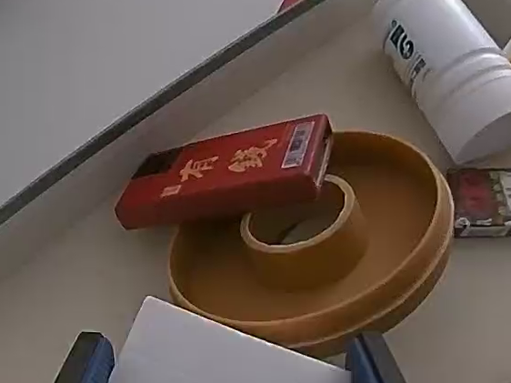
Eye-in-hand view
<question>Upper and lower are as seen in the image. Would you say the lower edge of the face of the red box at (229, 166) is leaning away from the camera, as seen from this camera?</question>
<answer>Nope</answer>
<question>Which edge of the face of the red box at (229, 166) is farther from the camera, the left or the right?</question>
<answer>Left</answer>
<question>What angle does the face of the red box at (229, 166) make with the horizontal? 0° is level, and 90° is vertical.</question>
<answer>33°</answer>
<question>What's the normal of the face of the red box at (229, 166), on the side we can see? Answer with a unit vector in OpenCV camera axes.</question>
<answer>x=-0.37, y=-0.71, z=-0.60</answer>
